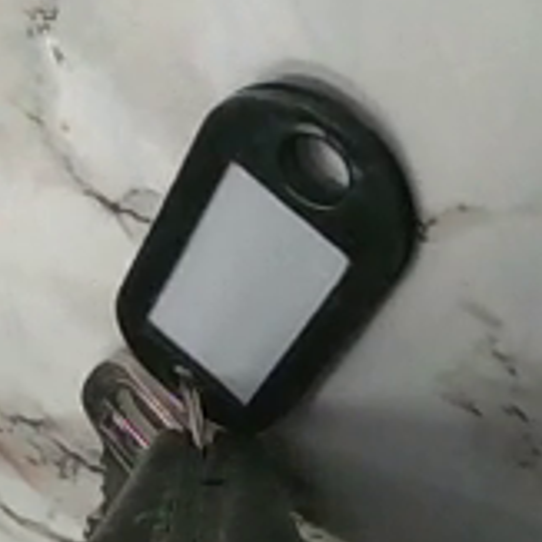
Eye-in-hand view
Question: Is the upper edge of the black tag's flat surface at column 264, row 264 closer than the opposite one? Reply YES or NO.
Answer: YES

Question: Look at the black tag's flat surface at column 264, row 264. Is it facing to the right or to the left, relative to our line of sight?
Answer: left

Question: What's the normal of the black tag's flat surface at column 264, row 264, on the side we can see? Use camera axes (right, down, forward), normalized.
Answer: [-0.63, 0.48, -0.61]

